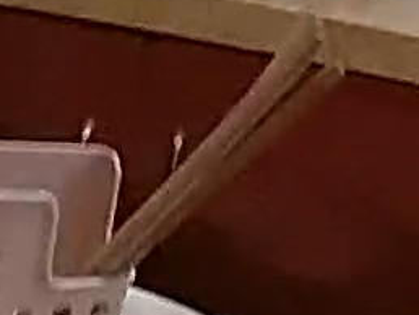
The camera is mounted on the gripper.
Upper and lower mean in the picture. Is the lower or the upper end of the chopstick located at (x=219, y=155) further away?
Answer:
The lower end.
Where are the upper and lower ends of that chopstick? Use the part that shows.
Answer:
(x=333, y=30) and (x=101, y=276)
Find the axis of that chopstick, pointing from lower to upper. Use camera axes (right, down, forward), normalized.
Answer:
[0.65, -0.68, -0.33]
